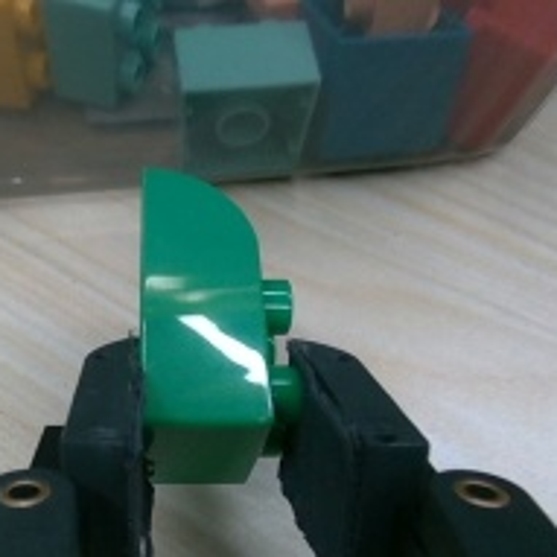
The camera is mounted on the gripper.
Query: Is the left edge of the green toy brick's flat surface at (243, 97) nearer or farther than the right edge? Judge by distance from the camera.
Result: nearer
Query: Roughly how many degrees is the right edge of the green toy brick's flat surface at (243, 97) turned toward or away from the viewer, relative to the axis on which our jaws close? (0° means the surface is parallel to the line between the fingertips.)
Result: 6 degrees away from the viewer
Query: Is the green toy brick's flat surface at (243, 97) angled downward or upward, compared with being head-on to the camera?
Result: downward
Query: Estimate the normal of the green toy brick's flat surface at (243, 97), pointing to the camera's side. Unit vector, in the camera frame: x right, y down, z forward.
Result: x=0.19, y=0.84, z=-0.50
